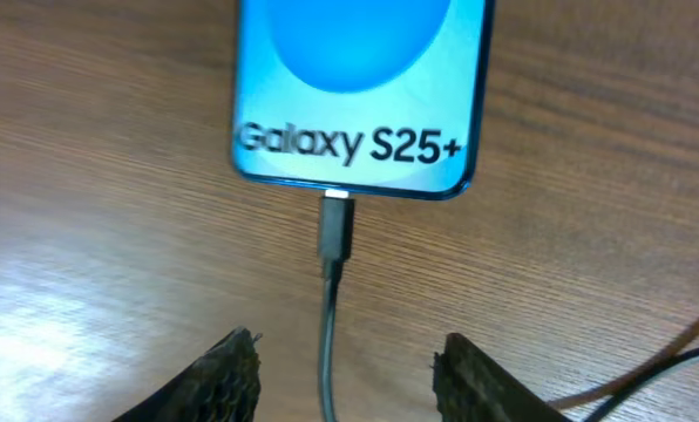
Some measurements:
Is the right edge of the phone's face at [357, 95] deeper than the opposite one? no
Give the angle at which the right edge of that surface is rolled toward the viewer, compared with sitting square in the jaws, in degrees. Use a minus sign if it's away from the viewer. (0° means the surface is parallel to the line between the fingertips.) 17
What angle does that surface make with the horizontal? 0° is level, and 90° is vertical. 14 degrees
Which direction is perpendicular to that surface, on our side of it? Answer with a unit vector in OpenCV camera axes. [-0.31, 0.09, -0.95]
